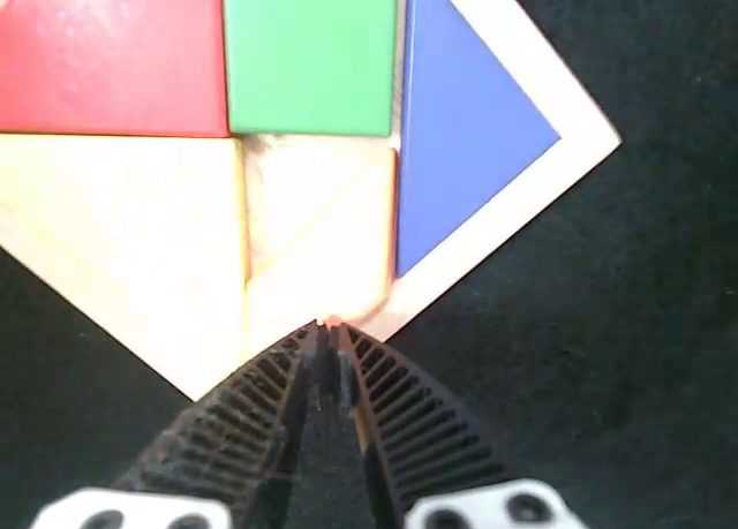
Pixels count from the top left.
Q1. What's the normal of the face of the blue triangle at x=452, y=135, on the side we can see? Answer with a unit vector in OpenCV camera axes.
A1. [0.02, 0.31, -0.95]

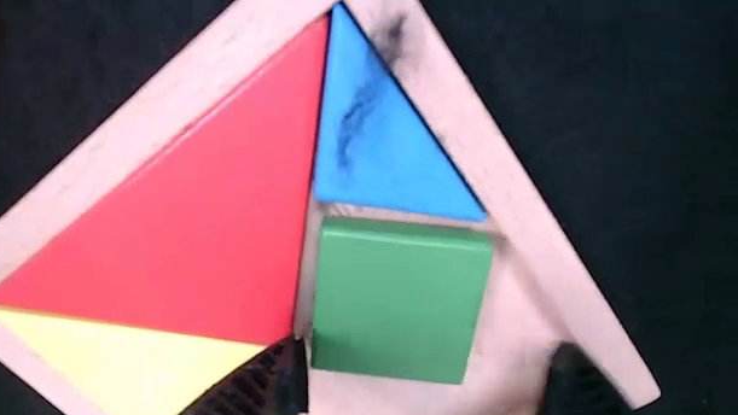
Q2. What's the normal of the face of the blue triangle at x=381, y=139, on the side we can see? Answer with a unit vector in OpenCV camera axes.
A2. [0.00, 0.28, -0.96]

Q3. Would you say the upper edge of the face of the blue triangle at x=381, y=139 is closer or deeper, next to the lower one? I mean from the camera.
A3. Closer.

